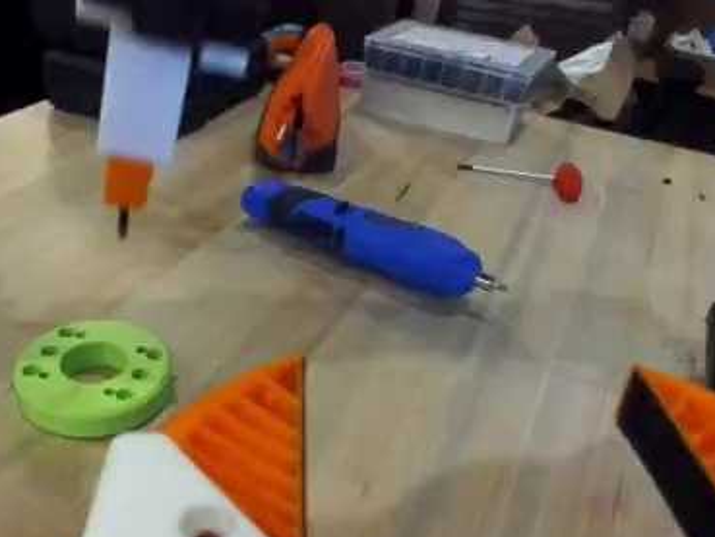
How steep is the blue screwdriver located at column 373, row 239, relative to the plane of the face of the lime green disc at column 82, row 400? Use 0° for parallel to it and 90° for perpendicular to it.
1°
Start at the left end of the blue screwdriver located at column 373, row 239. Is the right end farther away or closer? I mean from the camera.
closer
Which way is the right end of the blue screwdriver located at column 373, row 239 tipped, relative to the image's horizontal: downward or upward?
down
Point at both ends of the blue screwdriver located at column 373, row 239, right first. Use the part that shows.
column 503, row 289 and column 244, row 190
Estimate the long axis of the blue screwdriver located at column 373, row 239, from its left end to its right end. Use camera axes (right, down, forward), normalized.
[0.85, 0.35, -0.40]
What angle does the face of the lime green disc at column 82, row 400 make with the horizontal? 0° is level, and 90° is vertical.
1°
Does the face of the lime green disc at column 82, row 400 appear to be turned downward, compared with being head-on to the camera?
nope
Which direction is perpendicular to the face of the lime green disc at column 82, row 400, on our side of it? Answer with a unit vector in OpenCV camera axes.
[0.13, -0.85, -0.52]
